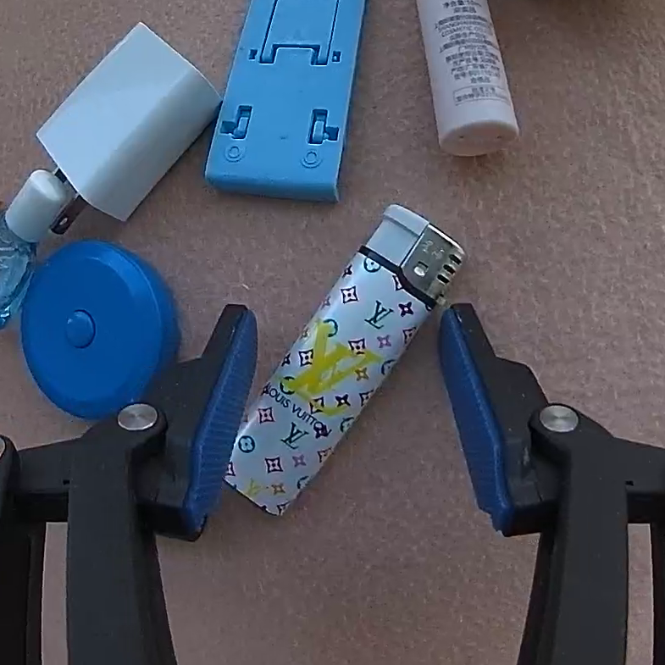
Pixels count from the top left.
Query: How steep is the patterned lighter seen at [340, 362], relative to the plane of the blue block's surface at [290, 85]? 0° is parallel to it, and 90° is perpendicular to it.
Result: 3 deg.
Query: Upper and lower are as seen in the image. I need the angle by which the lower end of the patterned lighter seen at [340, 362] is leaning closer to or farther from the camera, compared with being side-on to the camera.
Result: 6 deg farther.
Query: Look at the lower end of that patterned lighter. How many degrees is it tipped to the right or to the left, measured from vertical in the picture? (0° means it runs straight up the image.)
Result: 33 deg left.
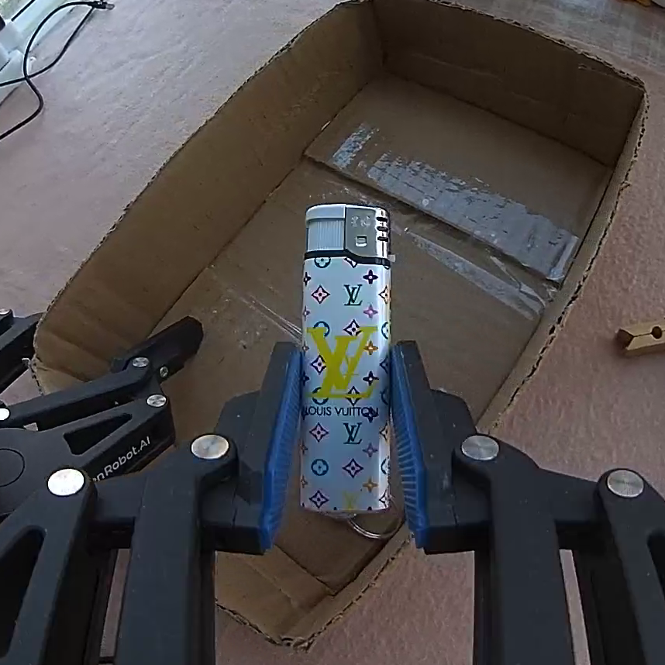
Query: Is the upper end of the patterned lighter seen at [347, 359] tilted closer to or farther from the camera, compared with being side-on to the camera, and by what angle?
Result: 0 deg.
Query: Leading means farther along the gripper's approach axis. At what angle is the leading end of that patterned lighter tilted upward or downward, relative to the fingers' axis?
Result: 60 deg up.
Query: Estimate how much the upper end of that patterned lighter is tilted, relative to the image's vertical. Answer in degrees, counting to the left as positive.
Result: -1
